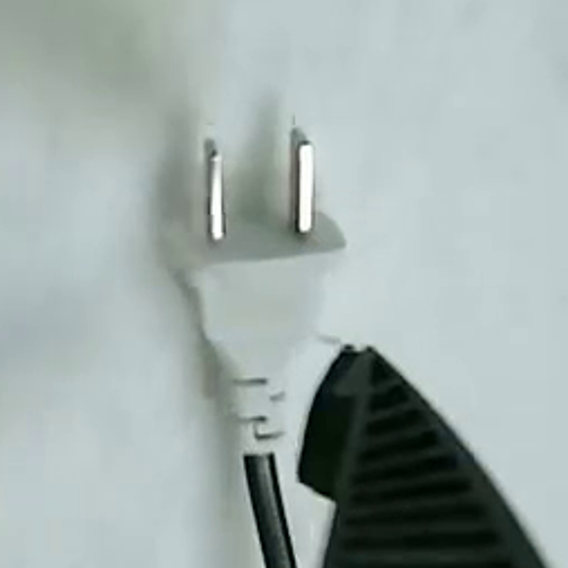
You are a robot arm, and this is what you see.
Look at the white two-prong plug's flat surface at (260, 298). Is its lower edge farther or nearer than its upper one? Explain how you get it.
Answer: Normal (right, down, forward): x=0.22, y=0.45, z=-0.87
Result: farther
